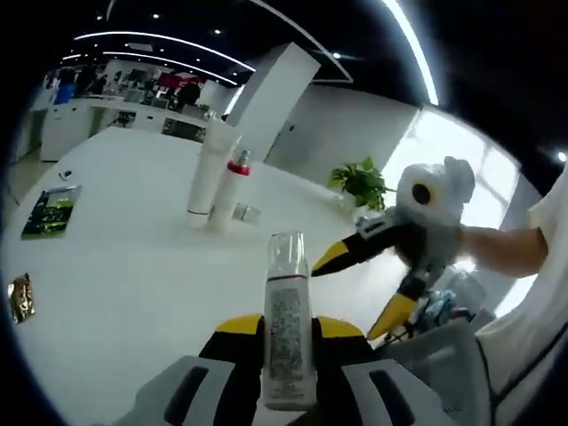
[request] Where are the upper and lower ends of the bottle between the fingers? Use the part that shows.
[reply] (286,232) and (290,410)
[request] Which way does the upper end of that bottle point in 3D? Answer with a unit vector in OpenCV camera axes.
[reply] x=0.00, y=-0.69, z=0.73
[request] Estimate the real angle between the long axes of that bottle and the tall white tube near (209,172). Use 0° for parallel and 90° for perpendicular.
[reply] 69 degrees.
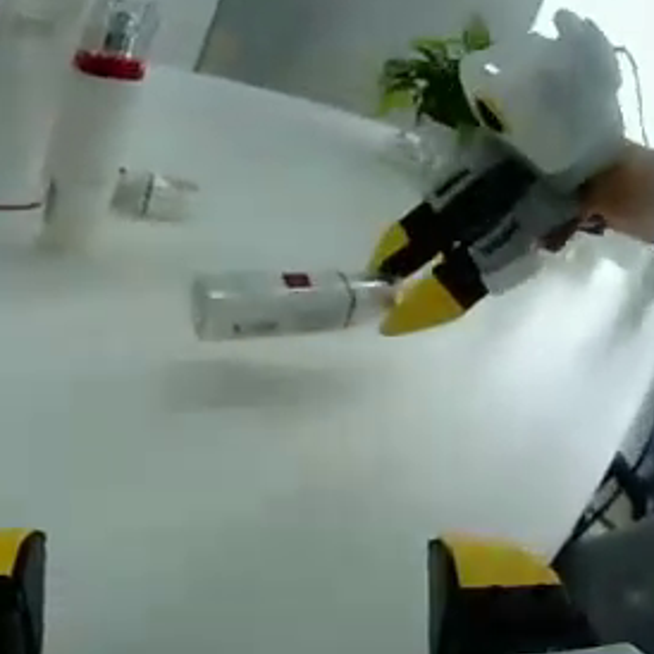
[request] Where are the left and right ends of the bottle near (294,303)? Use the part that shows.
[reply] (193,310) and (395,296)
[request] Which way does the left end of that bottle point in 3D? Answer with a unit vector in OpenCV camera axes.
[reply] x=-0.87, y=0.08, z=-0.48
